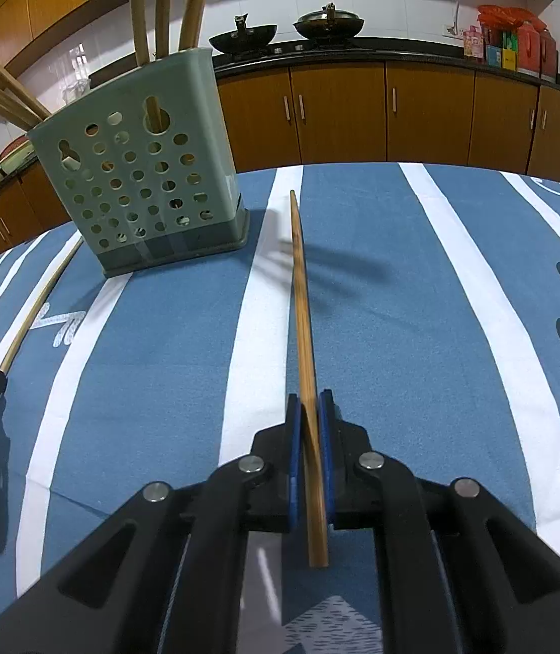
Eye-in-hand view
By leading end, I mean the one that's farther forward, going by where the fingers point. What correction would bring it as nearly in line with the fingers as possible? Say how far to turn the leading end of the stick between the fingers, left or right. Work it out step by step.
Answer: Ends: upper (295, 190); lower (320, 567)
Axis, lower to upper (right, down, forward): (0.00, -0.74, 0.67)
Fingers: (0.09, -0.25, 0.96)
Result: turn it right by 4°
